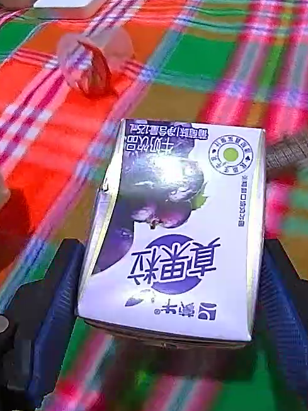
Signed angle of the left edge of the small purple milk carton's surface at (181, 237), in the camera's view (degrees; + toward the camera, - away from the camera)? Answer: -3
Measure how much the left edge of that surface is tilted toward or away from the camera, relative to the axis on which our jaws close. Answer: Away by 6 deg
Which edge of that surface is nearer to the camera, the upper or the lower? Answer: Lower
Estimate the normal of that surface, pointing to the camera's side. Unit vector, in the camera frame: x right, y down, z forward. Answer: (-0.12, -0.42, -0.90)
